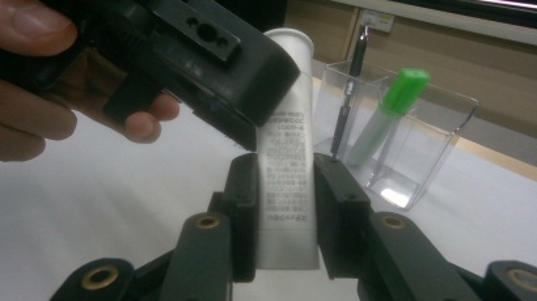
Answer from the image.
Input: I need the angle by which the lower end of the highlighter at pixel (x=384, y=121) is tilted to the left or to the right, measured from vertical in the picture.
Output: To the left by 34°
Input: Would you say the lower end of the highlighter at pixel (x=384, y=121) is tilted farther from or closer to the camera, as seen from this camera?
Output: Farther from the camera
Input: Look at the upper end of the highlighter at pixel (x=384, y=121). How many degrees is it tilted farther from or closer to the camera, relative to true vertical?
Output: Closer to the camera by 3°
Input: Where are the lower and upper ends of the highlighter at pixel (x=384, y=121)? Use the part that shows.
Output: (x=352, y=167) and (x=419, y=68)
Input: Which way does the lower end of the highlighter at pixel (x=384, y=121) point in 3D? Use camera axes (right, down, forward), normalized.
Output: (-0.28, 0.73, 0.63)
